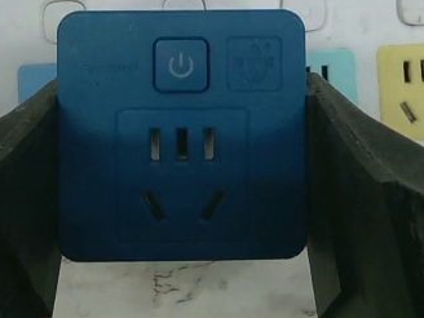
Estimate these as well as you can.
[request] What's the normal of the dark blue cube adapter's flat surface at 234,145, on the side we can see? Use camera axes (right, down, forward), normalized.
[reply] x=0.05, y=0.22, z=-0.97
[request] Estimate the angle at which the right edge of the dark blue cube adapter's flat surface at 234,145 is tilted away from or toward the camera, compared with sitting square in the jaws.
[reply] Away from the camera by 4°
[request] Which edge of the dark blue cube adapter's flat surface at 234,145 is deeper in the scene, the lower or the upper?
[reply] The lower edge
